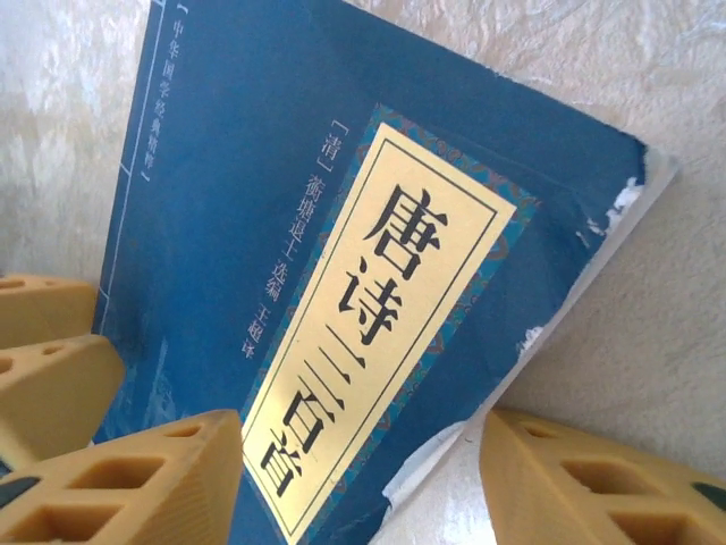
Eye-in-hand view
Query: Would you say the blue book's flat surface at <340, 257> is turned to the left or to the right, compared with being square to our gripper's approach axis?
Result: to the left
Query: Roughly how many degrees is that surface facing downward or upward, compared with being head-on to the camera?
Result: downward by 4 degrees
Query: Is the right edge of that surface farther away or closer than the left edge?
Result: closer
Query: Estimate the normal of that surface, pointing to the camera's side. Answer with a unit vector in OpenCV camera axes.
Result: [-0.63, 0.08, -0.77]
